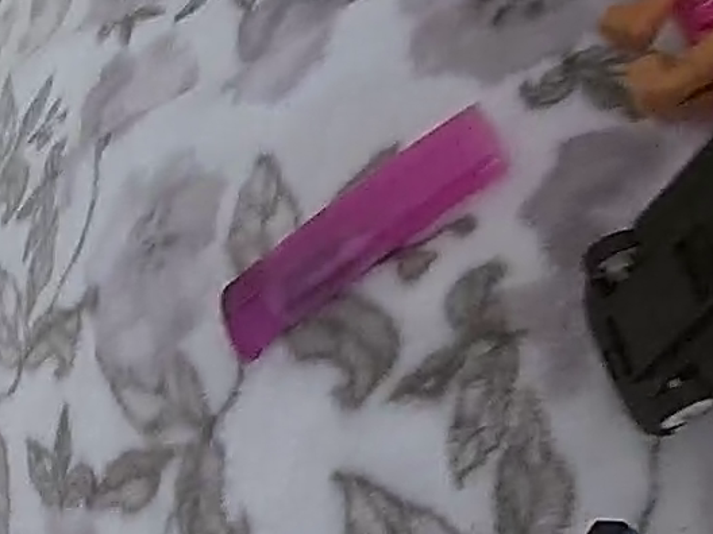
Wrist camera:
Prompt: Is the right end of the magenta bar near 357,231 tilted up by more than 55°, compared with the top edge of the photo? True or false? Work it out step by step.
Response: Ends: right 496,130; left 226,340
Result: False.

